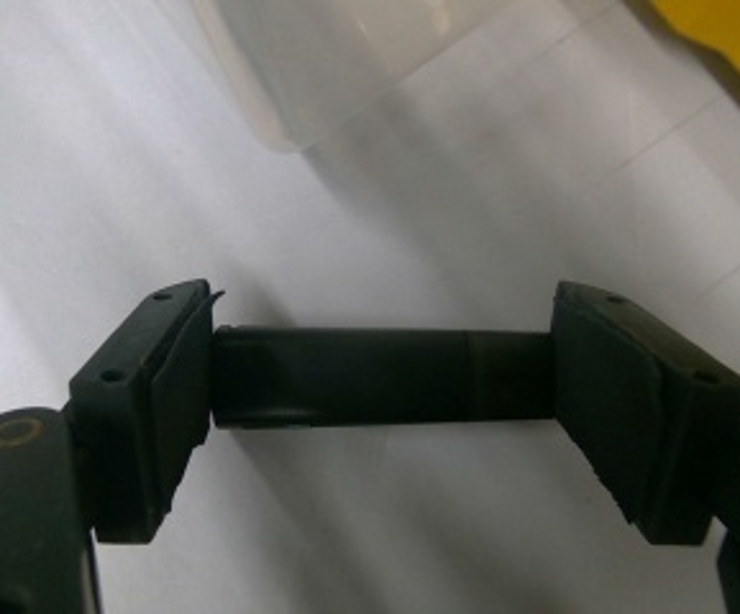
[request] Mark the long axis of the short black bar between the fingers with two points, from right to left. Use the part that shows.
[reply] (554, 378) and (210, 378)
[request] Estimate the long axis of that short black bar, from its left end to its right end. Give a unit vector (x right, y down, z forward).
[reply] x=1.00, y=0.00, z=0.08
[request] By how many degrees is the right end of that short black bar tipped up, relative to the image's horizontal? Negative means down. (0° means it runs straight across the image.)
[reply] 0
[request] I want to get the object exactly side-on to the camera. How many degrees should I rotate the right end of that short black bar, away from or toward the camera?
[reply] Turn it 6° toward the camera
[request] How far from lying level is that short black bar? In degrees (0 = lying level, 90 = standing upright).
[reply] 2°
